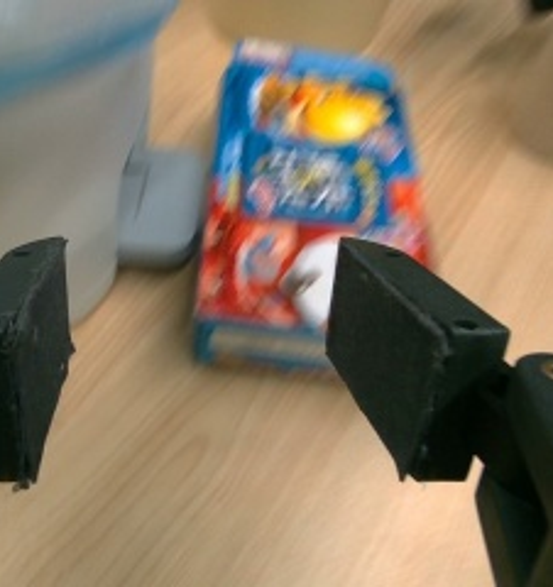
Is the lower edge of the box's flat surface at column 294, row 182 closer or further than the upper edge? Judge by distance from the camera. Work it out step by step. Normal (right, down, forward): [0.22, -0.53, -0.82]
Result: closer
